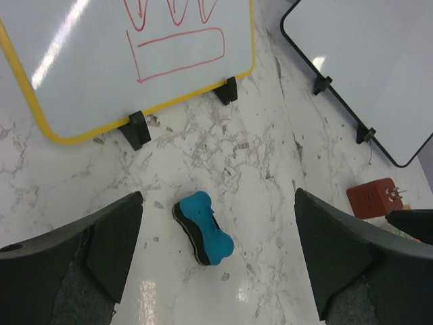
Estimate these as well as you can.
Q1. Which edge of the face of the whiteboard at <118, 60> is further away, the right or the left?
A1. the right edge

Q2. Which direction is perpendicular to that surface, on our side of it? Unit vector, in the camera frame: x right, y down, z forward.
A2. (0.76, 0.21, -0.61)

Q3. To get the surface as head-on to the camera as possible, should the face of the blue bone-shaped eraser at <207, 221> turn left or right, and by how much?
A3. turn it left by 29°

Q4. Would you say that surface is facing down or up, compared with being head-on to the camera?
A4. up

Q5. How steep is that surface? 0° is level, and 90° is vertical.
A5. 3°

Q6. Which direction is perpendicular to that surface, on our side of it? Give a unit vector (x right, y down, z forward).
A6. (0.50, -0.38, -0.78)

